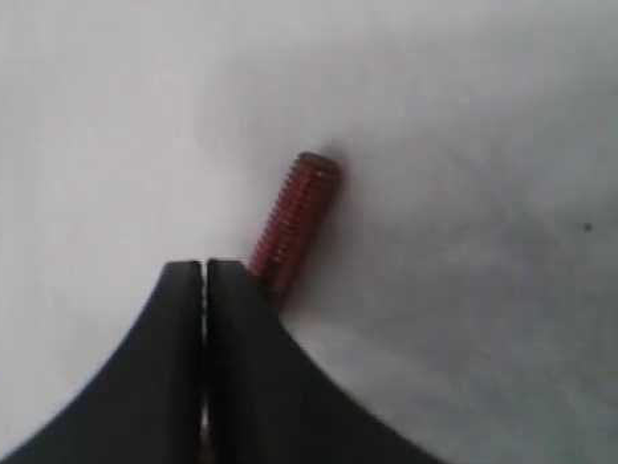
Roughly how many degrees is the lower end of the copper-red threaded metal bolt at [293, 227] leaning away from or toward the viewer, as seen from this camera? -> 20 deg away
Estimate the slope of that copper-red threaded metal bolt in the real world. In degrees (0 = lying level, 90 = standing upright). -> 0 deg
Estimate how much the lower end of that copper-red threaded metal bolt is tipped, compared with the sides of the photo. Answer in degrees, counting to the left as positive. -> 24
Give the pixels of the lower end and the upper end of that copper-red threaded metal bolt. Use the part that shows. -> [260, 300] and [325, 155]
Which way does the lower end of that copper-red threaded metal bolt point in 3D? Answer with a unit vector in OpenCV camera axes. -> (-0.40, 0.85, 0.34)
